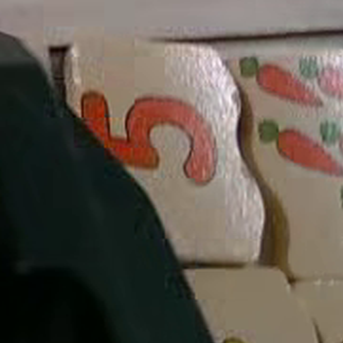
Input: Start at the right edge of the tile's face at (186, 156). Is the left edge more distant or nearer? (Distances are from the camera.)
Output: Nearer
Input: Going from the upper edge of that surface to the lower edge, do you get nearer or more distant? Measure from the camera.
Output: Nearer
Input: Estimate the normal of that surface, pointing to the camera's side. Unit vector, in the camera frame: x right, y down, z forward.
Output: (0.31, -0.28, -0.91)
